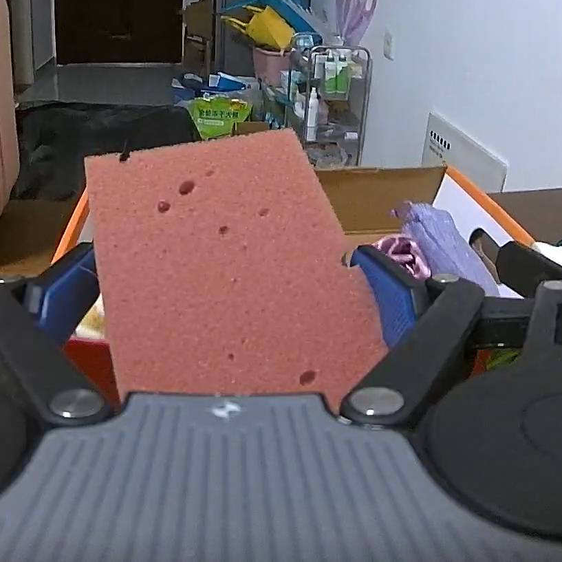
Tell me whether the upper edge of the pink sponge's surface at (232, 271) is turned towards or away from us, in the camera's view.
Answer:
away
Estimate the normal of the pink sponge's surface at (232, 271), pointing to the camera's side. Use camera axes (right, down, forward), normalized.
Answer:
[0.14, -0.50, -0.86]
